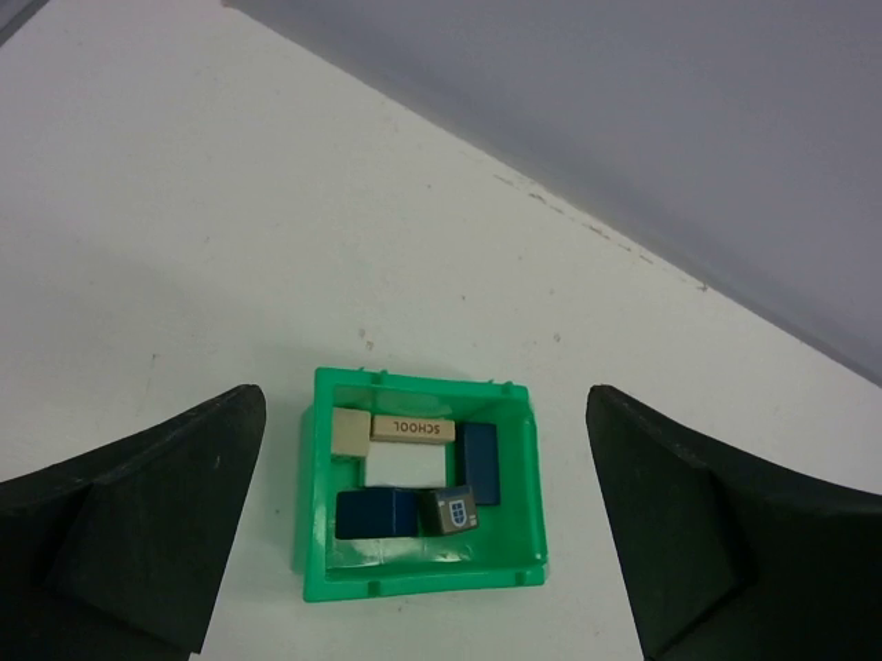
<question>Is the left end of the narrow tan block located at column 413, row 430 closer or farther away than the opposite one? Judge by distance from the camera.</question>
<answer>closer</answer>
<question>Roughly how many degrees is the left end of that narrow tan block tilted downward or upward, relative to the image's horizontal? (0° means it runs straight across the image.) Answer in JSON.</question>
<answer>{"direction": "up", "degrees": 3}</answer>
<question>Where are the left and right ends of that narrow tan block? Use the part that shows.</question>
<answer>column 372, row 427 and column 455, row 432</answer>
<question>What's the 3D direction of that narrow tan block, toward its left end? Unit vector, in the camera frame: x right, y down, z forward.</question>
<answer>(-0.90, -0.13, -0.41)</answer>
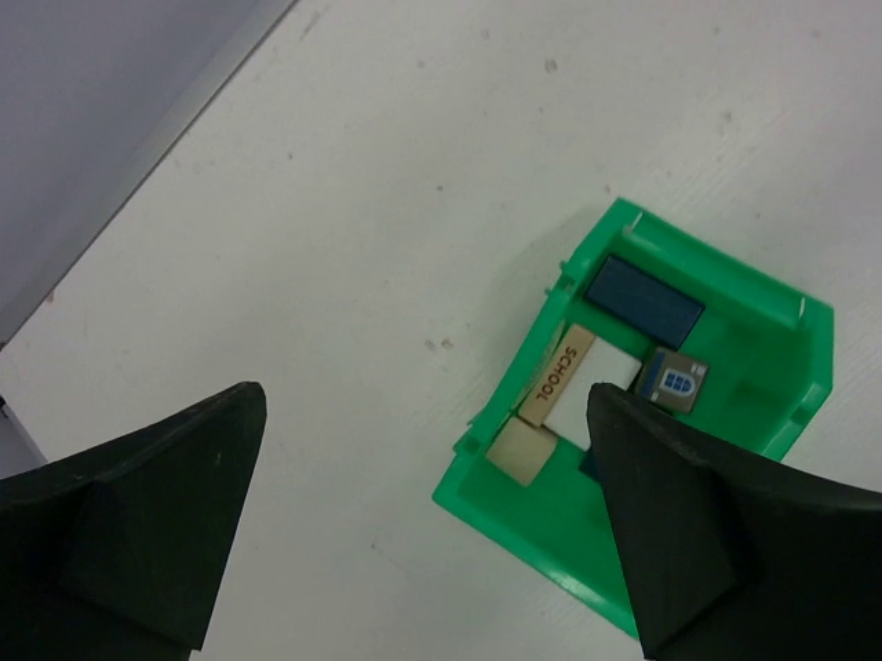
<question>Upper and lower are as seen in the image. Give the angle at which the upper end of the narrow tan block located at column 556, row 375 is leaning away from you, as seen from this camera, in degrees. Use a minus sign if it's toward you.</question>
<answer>-4</answer>
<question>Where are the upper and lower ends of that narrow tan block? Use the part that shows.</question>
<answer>column 584, row 328 and column 527, row 422</answer>
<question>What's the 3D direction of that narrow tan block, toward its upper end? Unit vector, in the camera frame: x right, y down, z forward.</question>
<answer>(0.49, -0.86, -0.11)</answer>
